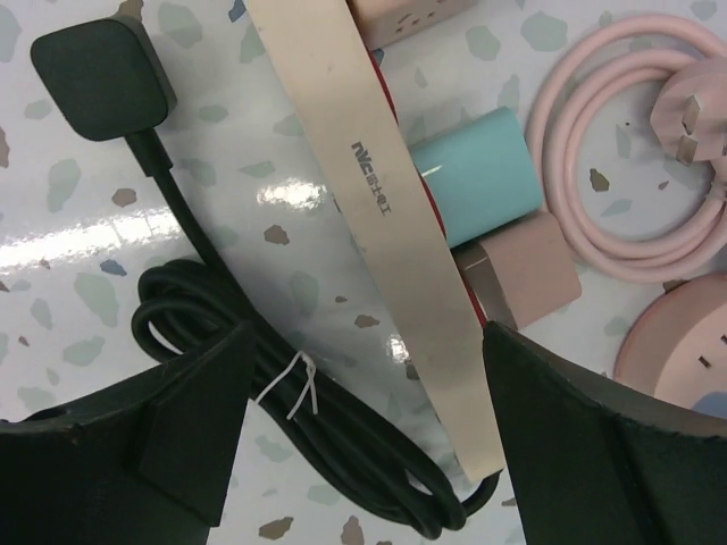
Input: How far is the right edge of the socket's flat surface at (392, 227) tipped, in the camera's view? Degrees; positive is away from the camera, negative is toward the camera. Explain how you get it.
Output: Normal (right, down, forward): (0.05, 0.23, -0.97)
Result: 7
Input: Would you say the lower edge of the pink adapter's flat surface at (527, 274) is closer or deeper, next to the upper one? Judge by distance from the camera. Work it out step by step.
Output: Normal (right, down, forward): (0.13, 0.18, -0.98)
Result: deeper
